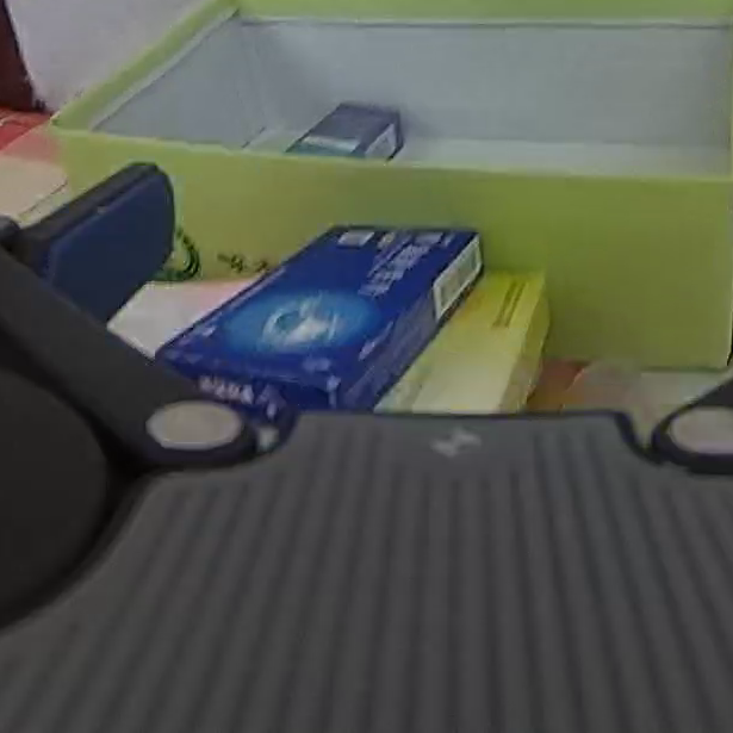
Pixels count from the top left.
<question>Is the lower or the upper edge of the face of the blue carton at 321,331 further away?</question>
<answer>the upper edge</answer>
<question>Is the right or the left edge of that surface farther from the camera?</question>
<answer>the left edge</answer>
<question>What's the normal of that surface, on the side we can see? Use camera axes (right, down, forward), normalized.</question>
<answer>(-0.13, -0.86, -0.50)</answer>
